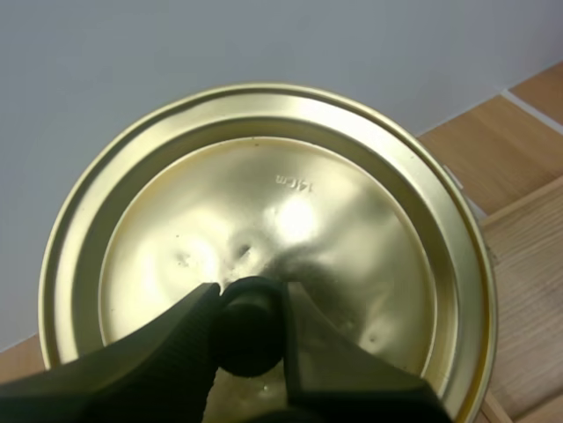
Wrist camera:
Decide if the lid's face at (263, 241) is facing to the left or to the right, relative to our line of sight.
left
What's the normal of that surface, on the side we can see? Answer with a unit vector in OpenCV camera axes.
x=-0.09, y=-0.05, z=-0.99
